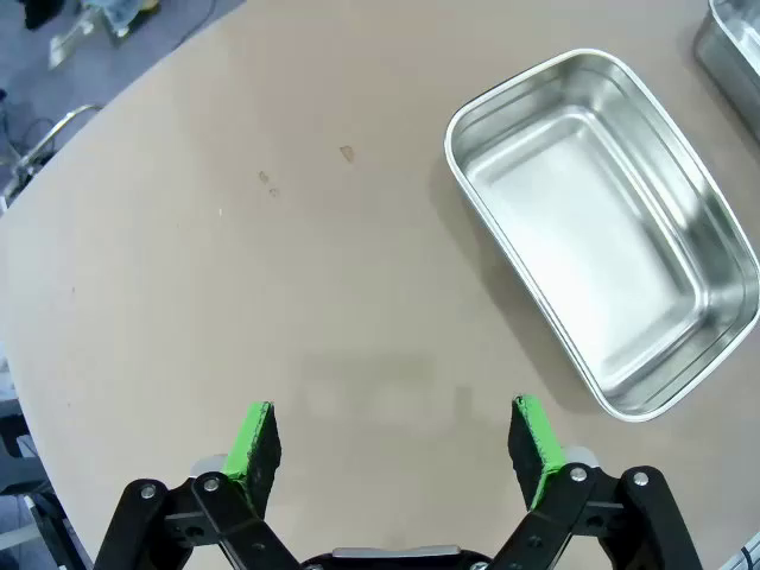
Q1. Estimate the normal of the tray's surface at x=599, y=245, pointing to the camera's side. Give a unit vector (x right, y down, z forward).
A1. [-0.16, -0.11, -0.98]

